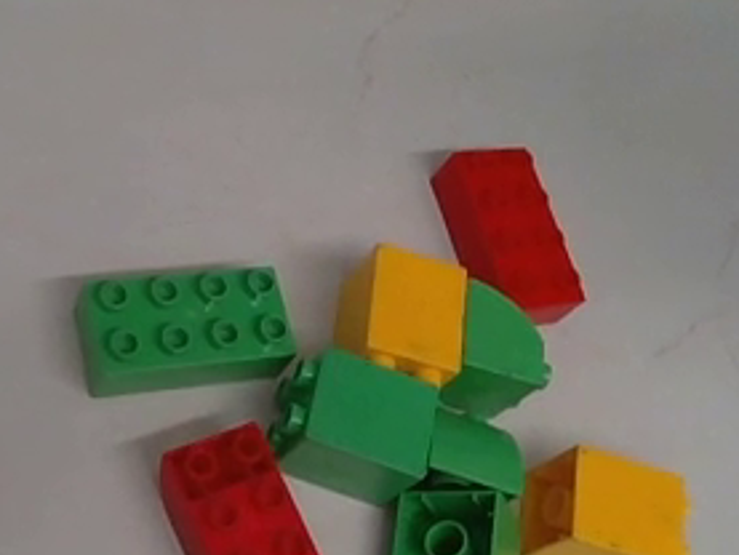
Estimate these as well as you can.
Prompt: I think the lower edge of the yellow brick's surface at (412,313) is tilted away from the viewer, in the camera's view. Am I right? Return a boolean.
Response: false

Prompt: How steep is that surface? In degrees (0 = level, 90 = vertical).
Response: 1 degree

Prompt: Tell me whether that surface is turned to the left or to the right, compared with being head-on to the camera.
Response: to the right

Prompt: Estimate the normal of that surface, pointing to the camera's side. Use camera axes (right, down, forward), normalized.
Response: (0.39, -0.46, -0.80)

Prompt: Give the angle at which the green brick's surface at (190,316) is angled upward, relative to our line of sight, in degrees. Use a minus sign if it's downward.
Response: 28

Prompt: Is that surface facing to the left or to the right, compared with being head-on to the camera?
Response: to the right

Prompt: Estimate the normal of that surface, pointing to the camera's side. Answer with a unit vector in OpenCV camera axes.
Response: (0.40, -0.47, -0.78)

